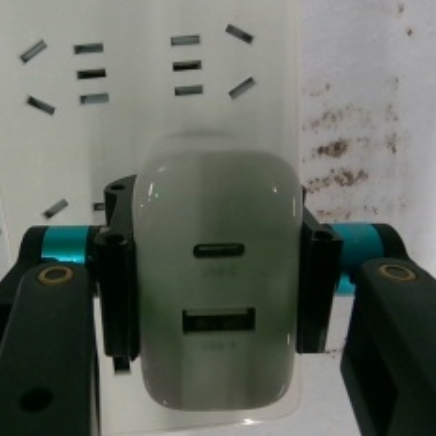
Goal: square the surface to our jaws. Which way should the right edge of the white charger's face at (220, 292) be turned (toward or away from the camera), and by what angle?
0 deg
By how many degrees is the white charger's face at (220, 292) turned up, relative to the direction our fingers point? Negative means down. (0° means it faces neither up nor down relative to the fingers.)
8
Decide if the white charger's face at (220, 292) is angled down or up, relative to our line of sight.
down
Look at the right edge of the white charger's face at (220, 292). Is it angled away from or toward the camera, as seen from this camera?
away from the camera
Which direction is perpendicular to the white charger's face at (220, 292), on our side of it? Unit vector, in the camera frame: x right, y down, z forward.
x=0.14, y=0.19, z=-0.97
